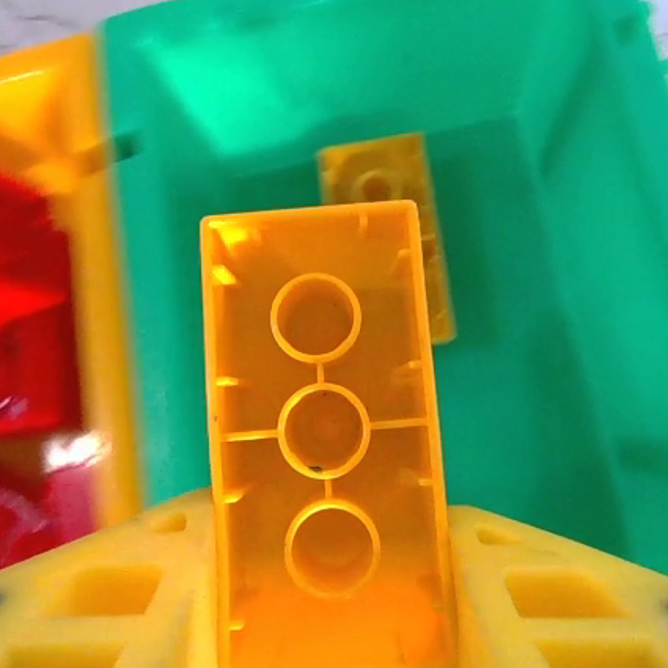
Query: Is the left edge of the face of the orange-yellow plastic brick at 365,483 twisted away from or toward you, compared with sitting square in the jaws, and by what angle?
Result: 5 degrees away
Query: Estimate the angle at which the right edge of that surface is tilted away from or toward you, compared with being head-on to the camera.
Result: 2 degrees toward
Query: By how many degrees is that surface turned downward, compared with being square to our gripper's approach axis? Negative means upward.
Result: -40
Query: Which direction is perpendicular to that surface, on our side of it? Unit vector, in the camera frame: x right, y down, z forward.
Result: (-0.09, -0.20, -0.98)
